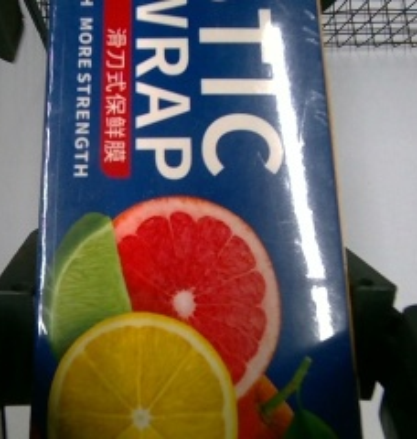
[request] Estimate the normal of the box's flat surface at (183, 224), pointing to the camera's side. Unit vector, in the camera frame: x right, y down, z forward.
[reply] [0.16, -0.11, -0.98]
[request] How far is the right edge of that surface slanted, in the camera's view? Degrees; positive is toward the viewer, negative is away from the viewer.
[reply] -6
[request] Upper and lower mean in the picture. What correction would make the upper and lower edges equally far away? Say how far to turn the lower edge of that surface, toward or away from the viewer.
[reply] turn it 6° away from the viewer
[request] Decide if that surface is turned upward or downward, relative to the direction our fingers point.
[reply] up
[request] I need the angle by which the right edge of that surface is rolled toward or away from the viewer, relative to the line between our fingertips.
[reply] 1° toward
